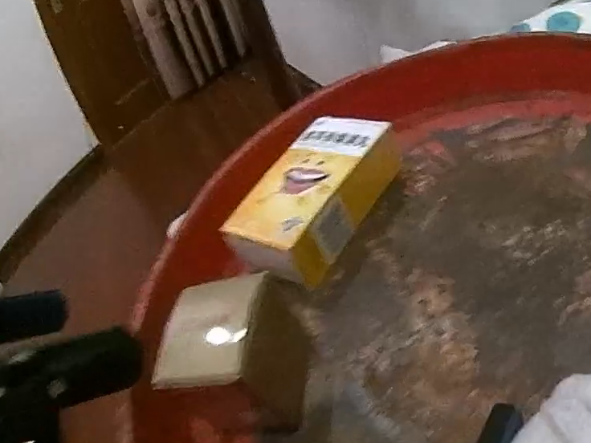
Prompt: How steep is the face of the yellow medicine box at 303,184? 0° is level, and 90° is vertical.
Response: 3 deg

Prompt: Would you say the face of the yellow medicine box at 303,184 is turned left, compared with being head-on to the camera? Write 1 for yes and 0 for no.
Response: 1

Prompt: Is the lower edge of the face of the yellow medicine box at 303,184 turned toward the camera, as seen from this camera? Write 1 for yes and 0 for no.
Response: 1

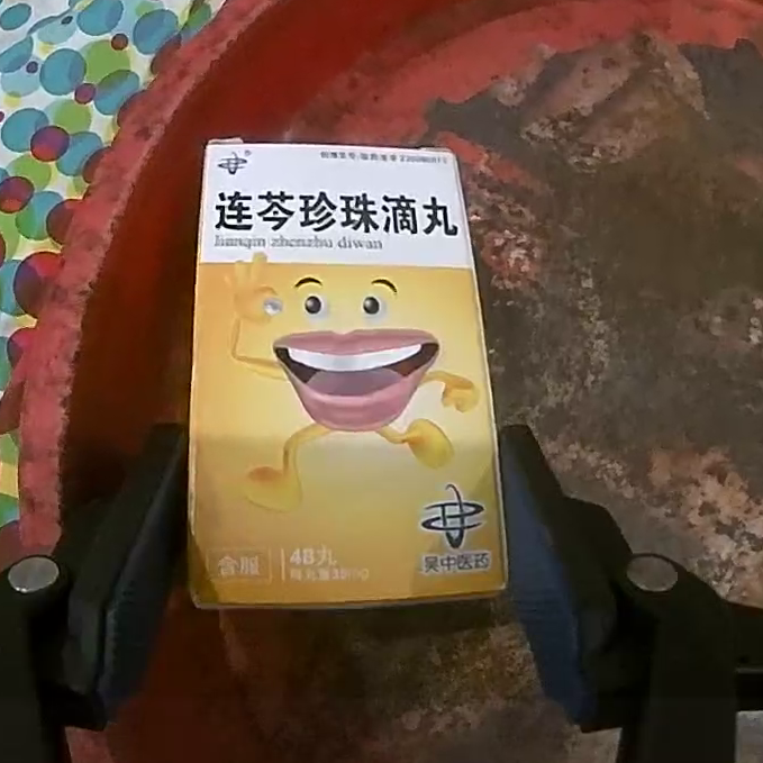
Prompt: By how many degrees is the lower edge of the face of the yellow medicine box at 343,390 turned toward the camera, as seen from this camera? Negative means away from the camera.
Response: 15

